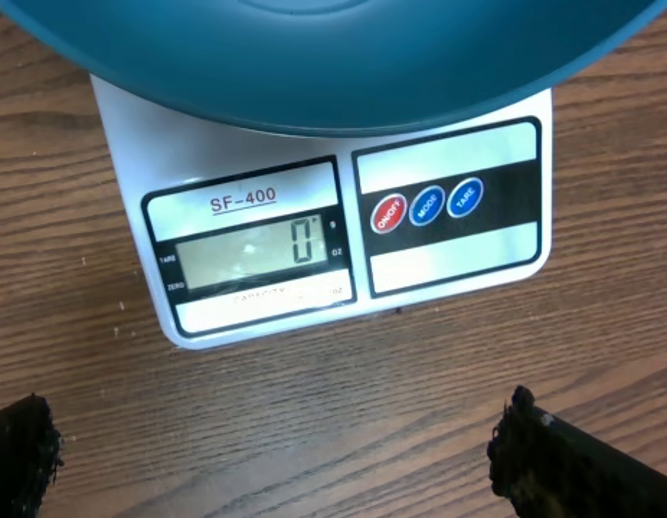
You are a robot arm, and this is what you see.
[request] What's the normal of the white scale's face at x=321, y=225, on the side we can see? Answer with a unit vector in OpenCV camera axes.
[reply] [0.20, 0.31, -0.93]
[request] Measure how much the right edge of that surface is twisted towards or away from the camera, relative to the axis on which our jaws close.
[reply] 6 degrees away from the camera
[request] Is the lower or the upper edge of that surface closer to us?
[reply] the upper edge
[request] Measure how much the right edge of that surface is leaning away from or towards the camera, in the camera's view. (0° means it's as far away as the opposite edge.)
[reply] 10 degrees away from the camera
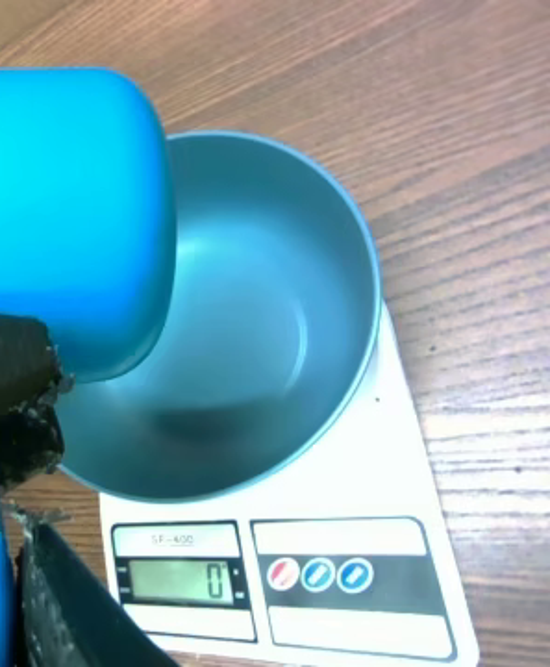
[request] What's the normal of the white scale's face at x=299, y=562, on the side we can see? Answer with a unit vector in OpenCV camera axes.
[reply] [-0.21, -0.18, -0.96]
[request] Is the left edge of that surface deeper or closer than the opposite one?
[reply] deeper
